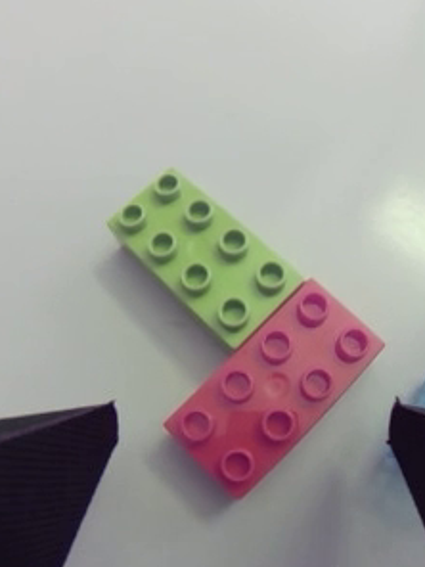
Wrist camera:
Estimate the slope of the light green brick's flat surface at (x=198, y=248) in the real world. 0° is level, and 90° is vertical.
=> 1°
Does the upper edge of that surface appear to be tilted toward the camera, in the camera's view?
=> no
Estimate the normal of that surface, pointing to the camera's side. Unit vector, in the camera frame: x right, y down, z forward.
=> (-0.11, -0.37, -0.92)
